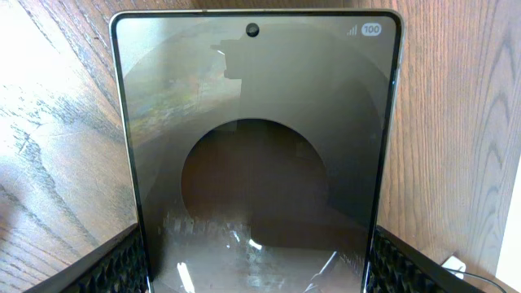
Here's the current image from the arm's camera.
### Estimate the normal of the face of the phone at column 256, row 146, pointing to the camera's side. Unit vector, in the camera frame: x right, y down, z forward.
x=-0.03, y=0.30, z=-0.95

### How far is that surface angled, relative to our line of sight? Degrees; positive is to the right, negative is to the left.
-3

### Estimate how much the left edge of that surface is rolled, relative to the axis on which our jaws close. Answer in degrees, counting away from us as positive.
1

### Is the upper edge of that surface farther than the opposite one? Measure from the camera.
No

